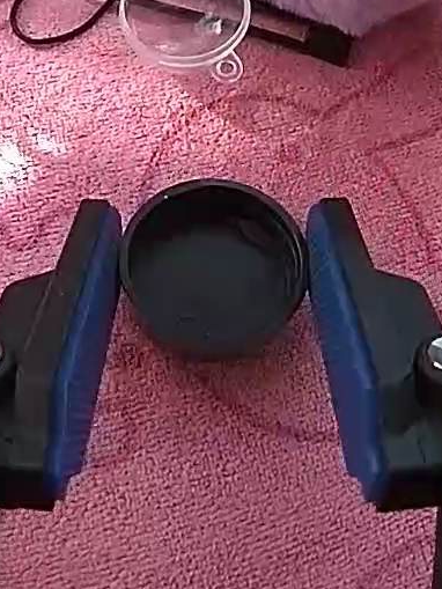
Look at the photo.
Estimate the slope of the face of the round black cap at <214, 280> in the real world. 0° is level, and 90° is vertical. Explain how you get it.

Normal (right, down, forward): [0.03, -0.30, -0.95]
Up: [0.12, -0.37, -0.92]
Result: 7 degrees

